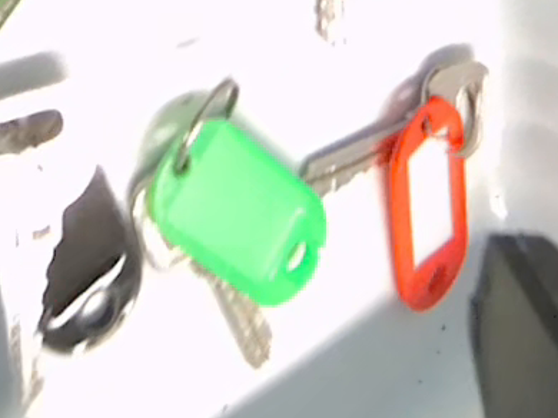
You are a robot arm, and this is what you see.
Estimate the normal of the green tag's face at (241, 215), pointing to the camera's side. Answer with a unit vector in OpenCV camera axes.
[0.56, 0.43, -0.70]
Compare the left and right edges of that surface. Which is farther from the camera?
Right.
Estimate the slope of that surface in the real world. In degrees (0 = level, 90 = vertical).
5°.
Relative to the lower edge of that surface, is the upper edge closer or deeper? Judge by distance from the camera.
Closer.
